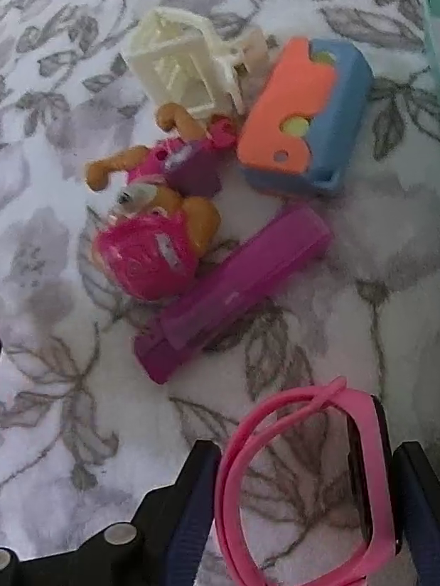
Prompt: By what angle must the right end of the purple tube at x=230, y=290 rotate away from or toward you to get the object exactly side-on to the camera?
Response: turn it 5° away from me

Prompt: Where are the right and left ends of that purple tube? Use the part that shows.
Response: x=320, y=216 and x=142, y=367

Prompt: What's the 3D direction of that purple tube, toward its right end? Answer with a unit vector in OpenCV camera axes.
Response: [0.76, -0.64, -0.10]

